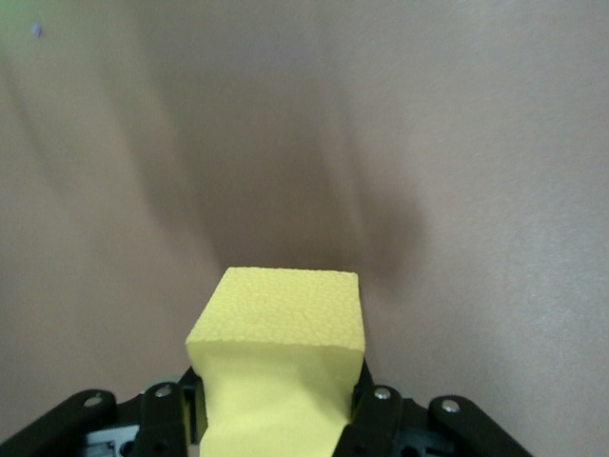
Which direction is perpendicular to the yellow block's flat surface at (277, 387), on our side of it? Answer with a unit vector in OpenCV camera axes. (-0.08, 0.25, -0.96)
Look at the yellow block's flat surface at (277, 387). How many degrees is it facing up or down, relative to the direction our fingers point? 10° down
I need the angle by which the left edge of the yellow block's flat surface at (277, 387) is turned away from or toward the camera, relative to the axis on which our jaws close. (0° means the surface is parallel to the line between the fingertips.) 4° away from the camera
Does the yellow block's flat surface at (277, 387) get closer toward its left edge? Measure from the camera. No
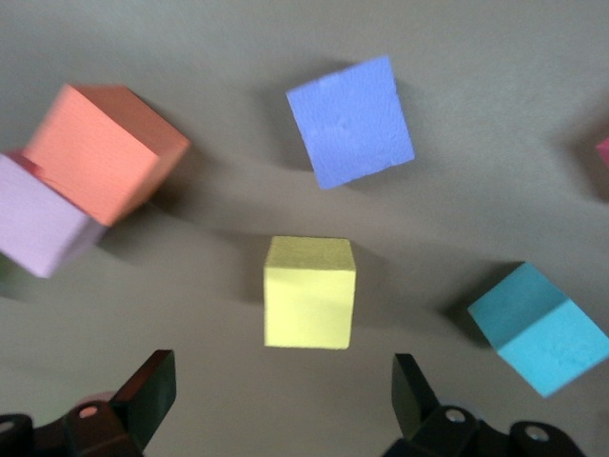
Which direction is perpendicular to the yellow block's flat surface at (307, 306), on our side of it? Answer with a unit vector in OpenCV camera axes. (-0.02, 0.34, -0.94)
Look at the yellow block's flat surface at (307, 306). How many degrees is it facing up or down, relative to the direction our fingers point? 15° down
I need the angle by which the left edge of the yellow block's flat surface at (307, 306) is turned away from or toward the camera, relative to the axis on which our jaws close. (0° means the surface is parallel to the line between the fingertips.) 1° away from the camera
